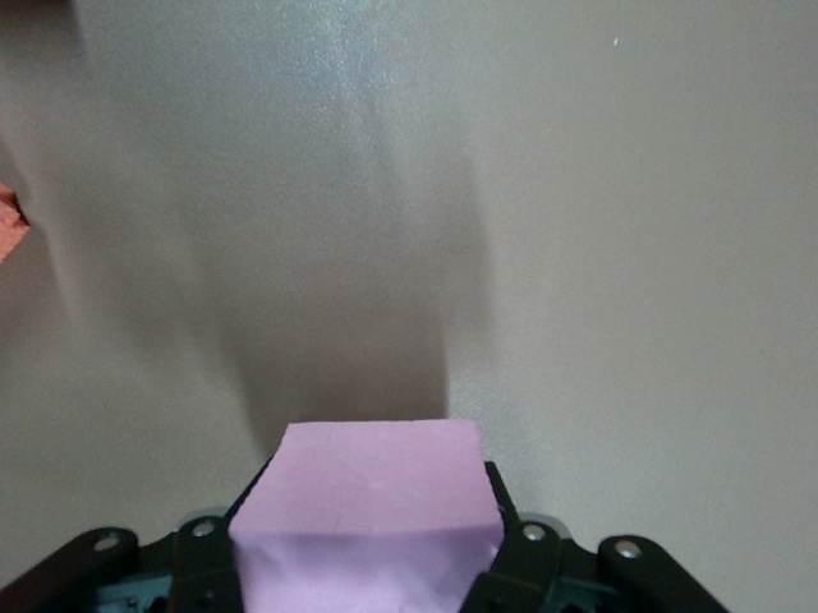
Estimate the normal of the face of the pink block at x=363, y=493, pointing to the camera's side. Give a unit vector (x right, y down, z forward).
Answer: [-0.01, -0.96, -0.28]
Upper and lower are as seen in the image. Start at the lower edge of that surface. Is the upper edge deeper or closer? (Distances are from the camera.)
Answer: deeper
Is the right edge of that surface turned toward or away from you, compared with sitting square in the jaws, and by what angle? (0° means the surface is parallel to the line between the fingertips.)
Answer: 1 degree away
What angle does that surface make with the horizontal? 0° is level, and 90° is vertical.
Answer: 84 degrees
